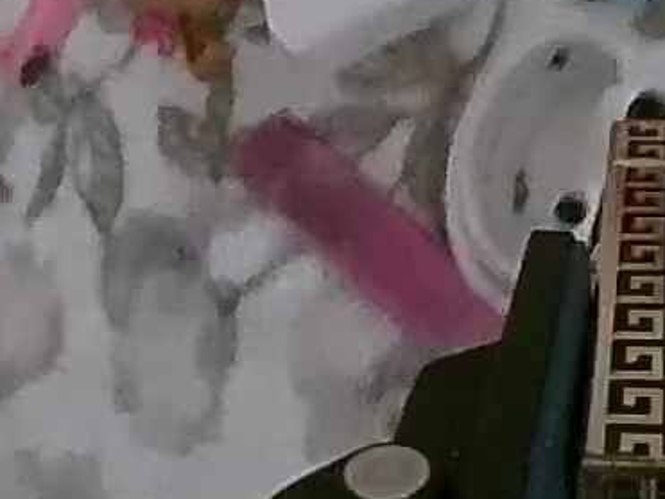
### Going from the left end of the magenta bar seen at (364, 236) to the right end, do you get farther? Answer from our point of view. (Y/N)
N

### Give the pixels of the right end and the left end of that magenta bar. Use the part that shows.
(487, 344) and (246, 123)

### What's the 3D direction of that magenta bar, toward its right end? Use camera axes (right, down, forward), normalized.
x=0.62, y=0.59, z=-0.51

